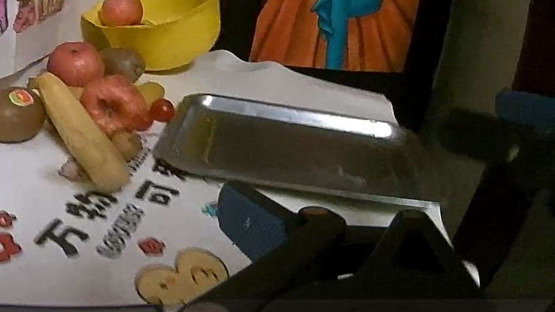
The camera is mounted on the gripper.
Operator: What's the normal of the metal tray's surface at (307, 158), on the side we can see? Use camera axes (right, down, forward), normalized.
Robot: x=0.21, y=-0.89, z=-0.41
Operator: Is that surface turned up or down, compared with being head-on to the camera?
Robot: Up.
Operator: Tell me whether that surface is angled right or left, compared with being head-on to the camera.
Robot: Right.
